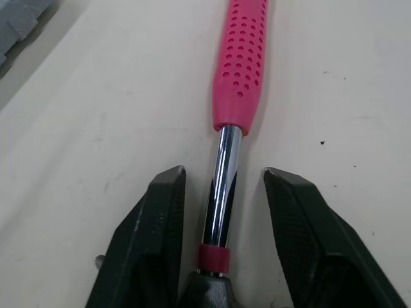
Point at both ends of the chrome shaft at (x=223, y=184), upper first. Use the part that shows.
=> (x=233, y=125) and (x=213, y=245)
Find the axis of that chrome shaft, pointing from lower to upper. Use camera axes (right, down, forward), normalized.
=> [0.18, -0.89, 0.43]
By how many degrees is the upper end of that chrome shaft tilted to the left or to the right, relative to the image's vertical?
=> Right by 9°.
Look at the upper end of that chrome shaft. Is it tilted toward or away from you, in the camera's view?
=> Away.
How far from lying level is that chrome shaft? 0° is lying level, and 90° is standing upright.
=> 4°.
